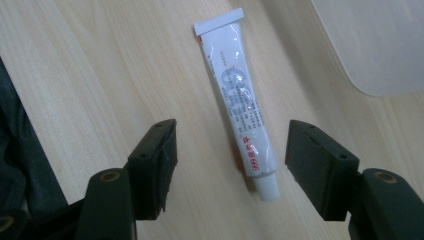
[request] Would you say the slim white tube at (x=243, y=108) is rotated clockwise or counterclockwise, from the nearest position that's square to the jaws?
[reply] CCW
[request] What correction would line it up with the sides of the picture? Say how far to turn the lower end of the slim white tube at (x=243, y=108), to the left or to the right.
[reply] Turn it left by 17 degrees
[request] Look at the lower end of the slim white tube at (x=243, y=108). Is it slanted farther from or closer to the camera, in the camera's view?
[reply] Closer
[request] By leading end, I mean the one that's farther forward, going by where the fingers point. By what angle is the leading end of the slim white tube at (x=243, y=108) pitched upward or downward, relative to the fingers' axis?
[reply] Up by 63 degrees
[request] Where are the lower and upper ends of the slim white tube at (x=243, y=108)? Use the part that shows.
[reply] (x=271, y=200) and (x=214, y=16)
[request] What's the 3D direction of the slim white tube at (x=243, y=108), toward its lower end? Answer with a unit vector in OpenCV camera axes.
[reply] x=0.27, y=0.95, z=-0.15
